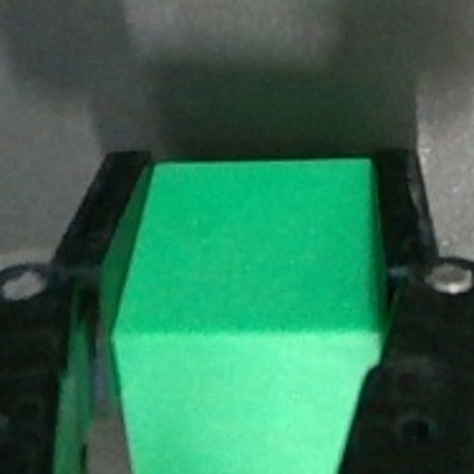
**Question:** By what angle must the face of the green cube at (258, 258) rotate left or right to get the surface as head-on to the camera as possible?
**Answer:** turn it 5 degrees right

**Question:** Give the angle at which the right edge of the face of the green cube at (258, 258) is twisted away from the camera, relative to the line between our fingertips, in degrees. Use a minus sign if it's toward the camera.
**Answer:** -1

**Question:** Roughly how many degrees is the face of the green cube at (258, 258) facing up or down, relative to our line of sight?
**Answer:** 44 degrees up

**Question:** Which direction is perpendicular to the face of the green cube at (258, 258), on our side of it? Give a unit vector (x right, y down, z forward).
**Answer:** (-0.08, -0.71, -0.70)

